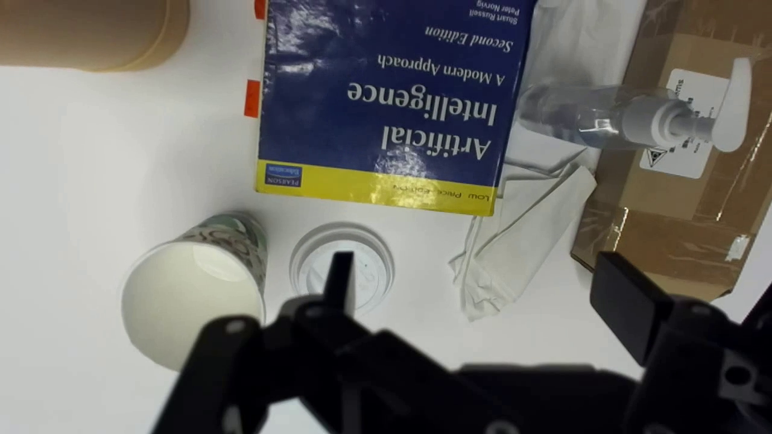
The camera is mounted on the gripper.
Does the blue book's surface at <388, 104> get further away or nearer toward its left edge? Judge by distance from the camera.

Nearer

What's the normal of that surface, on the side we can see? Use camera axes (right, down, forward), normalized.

[0.15, 0.28, -0.95]

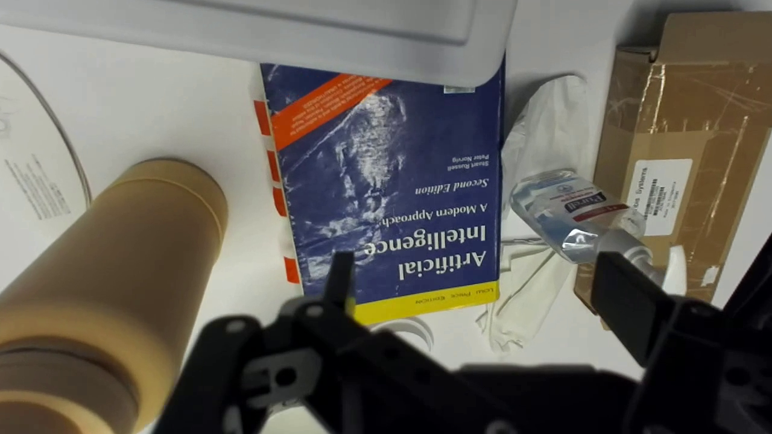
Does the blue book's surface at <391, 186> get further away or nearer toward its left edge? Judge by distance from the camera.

Nearer

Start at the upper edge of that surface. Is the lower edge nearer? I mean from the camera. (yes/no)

No

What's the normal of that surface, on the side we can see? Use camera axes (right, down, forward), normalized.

[0.19, 0.40, -0.90]

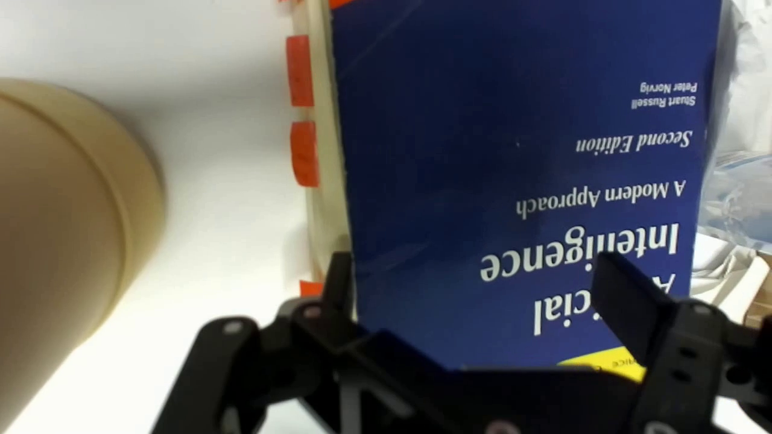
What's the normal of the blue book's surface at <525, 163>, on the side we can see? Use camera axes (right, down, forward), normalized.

[0.27, 0.21, -0.94]

